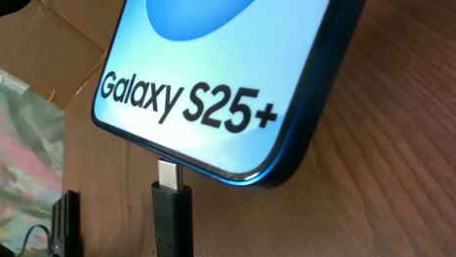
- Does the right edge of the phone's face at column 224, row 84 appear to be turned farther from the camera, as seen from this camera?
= no
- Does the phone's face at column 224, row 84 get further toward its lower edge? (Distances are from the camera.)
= no
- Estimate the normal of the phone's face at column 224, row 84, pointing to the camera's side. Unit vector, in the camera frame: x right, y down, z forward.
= [-0.55, -0.31, -0.78]
